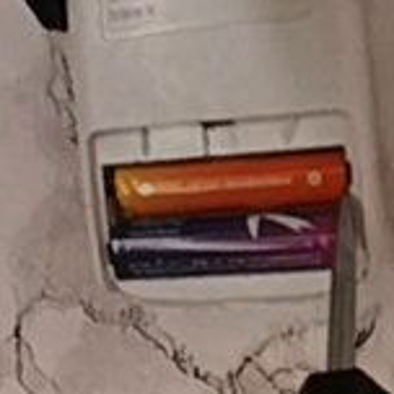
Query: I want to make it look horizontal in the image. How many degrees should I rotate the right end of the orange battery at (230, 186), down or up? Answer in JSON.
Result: {"turn": "down", "degrees": 4}
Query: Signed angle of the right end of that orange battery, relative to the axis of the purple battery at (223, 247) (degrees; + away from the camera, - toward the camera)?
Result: 0
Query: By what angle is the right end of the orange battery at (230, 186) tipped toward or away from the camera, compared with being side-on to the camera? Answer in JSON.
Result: {"direction": "toward", "degrees": 12}
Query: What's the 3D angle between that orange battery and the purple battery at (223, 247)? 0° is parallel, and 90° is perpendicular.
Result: 1 deg
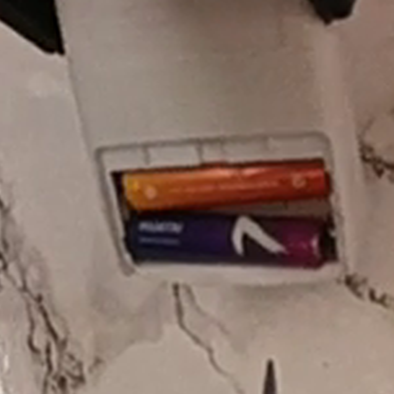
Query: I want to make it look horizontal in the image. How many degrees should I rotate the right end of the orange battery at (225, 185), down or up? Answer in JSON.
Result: {"turn": "down", "degrees": 5}
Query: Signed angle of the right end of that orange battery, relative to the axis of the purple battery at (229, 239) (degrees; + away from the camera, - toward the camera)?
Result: 3
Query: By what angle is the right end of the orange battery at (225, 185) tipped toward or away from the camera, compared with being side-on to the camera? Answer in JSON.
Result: {"direction": "toward", "degrees": 21}
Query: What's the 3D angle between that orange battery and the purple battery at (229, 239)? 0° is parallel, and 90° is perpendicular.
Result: 6 deg
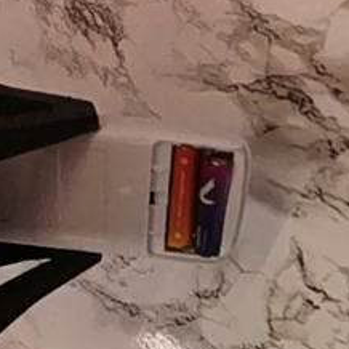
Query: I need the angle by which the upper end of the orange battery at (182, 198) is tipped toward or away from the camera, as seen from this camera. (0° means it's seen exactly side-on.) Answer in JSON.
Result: {"direction": "toward", "degrees": 30}
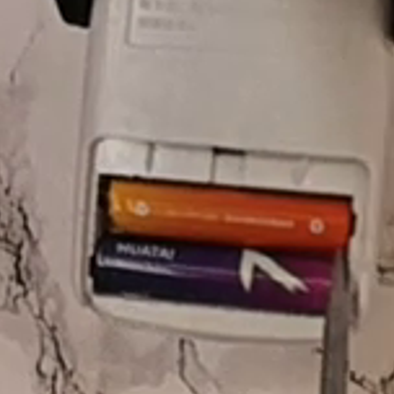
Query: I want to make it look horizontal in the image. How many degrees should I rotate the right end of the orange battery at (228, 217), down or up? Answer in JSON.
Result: {"turn": "up", "degrees": 5}
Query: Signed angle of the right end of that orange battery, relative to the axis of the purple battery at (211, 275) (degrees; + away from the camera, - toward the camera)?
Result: 0
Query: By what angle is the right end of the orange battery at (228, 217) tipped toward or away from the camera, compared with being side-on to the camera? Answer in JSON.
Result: {"direction": "toward", "degrees": 6}
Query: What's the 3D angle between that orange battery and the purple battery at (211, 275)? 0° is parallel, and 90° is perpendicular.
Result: 1 deg
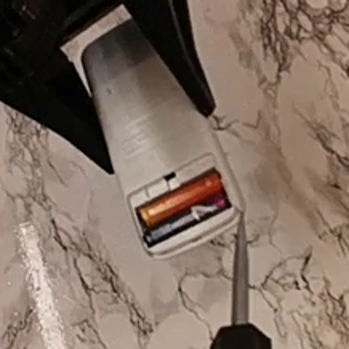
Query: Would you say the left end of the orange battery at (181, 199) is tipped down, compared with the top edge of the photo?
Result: yes
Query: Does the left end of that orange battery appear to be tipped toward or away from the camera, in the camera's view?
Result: away
